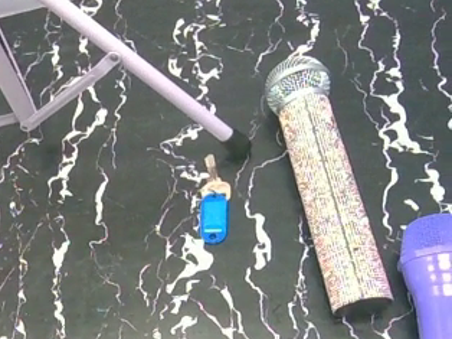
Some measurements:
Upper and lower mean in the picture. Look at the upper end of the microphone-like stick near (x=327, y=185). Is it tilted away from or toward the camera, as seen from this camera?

Away

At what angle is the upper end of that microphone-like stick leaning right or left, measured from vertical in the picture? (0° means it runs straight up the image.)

17° left

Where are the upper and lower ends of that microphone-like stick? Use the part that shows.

(x=287, y=58) and (x=366, y=311)

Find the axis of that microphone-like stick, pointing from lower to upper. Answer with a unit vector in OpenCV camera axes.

[-0.21, -0.81, 0.54]

